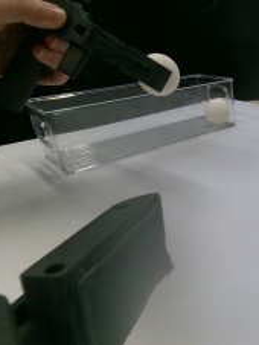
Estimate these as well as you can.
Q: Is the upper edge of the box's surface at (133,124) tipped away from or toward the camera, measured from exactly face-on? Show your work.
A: Normal (right, down, forward): x=0.43, y=0.30, z=-0.85
Result: toward the camera
